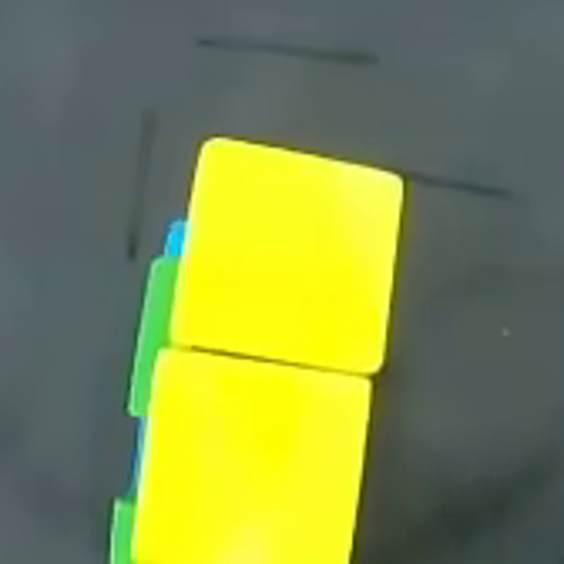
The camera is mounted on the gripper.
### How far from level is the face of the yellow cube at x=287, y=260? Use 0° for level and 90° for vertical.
8 degrees

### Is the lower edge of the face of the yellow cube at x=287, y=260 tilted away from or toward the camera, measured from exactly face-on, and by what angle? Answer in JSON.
{"direction": "toward", "degrees": 7}

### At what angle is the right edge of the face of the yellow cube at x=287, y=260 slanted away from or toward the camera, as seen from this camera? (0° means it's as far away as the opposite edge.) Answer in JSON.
{"direction": "away", "degrees": 3}

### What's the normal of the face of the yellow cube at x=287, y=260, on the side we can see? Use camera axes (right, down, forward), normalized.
[0.05, -0.09, -1.00]

